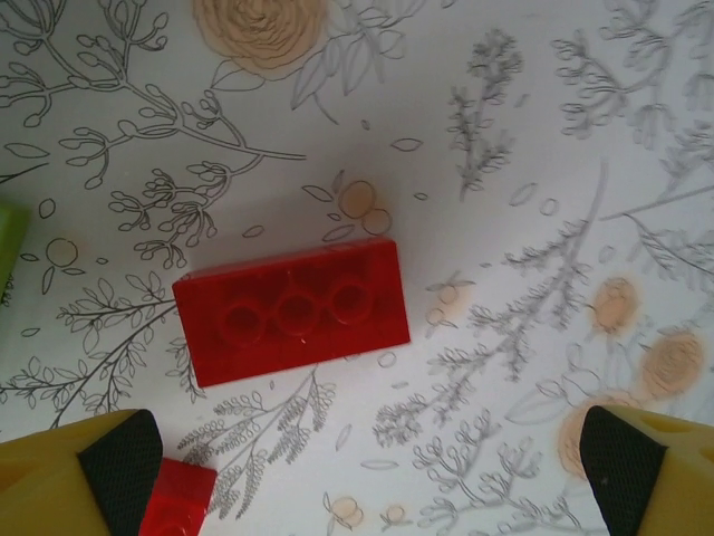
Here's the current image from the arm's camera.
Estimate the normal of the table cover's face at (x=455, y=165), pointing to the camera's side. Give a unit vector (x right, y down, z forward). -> x=0.14, y=0.18, z=-0.97
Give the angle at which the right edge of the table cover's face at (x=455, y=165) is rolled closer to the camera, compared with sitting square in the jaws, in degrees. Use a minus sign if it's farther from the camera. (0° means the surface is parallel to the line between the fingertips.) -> -9
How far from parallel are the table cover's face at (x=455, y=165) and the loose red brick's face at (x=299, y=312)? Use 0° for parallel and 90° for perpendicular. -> 1 degree
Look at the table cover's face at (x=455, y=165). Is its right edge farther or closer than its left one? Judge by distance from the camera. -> farther
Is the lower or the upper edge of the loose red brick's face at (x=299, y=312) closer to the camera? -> upper
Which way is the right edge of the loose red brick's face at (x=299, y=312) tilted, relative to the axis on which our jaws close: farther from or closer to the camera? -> farther
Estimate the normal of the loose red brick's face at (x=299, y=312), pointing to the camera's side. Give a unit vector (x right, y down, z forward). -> x=0.13, y=0.16, z=-0.98
